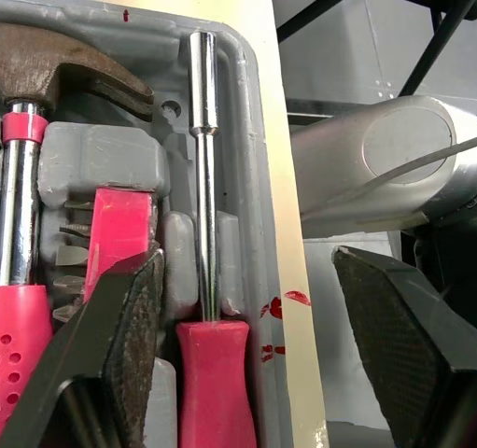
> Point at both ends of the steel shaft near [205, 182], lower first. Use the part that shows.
[210, 321] and [200, 32]
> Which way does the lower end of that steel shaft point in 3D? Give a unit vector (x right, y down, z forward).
[0.05, 0.98, -0.18]
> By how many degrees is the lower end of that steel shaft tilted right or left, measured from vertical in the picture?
right by 2 deg
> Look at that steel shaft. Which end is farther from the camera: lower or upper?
upper
